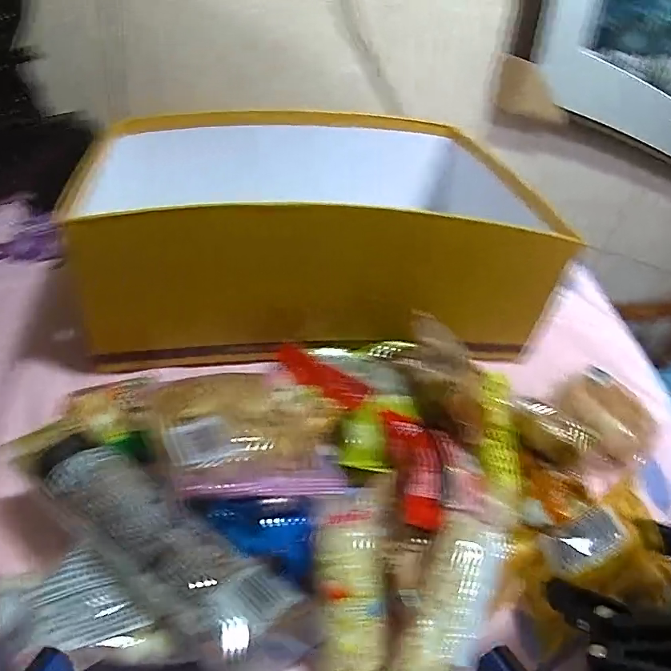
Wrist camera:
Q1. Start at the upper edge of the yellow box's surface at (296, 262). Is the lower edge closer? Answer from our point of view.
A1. No.

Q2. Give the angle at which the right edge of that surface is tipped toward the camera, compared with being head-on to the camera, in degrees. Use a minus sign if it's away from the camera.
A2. -9

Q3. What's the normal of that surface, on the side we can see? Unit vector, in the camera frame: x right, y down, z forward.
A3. (0.19, 0.65, -0.74)

